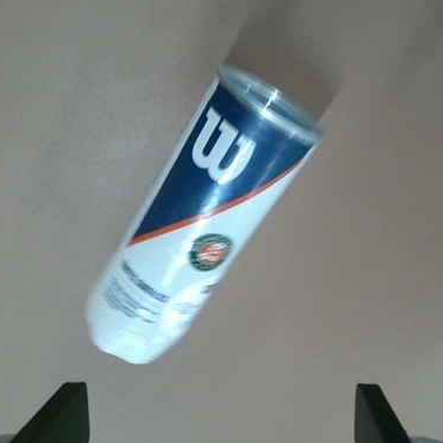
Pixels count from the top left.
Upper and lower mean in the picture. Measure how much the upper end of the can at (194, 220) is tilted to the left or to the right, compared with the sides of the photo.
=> 32° right
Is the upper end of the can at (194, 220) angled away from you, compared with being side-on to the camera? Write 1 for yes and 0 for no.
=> 0
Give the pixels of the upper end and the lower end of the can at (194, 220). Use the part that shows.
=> (277, 89) and (110, 355)
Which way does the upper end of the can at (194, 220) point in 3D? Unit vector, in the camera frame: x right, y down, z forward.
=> (0.50, -0.75, -0.43)
